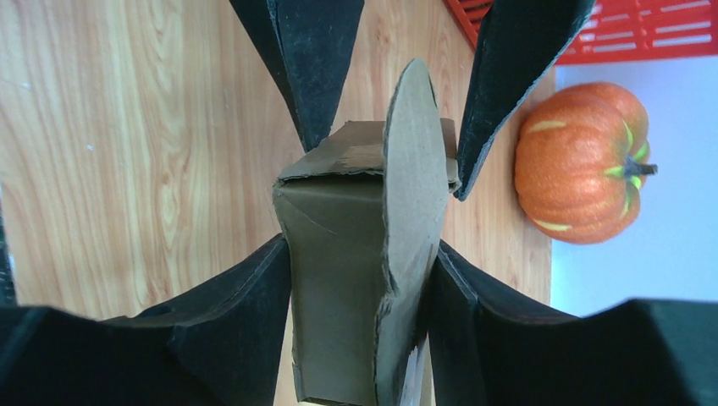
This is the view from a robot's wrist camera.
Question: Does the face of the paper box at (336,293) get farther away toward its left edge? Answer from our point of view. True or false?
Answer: true

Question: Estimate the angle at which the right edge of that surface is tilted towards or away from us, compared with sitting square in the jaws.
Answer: towards by 16°

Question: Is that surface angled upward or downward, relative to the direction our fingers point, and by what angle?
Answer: up by 26°

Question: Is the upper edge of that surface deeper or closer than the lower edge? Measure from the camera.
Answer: closer

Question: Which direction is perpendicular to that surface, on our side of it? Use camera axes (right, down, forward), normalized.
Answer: (-0.28, 0.40, -0.88)

